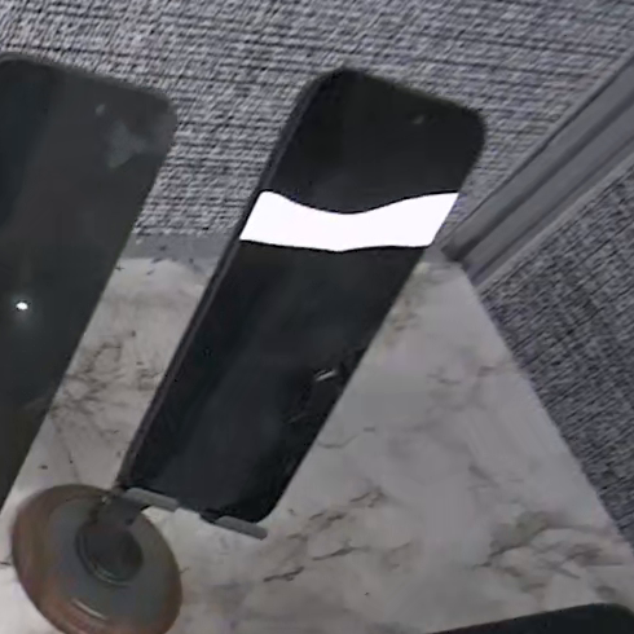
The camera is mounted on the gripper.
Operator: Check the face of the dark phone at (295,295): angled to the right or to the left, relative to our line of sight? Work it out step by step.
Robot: Normal (right, down, forward): x=0.48, y=0.12, z=-0.87
Result: Right
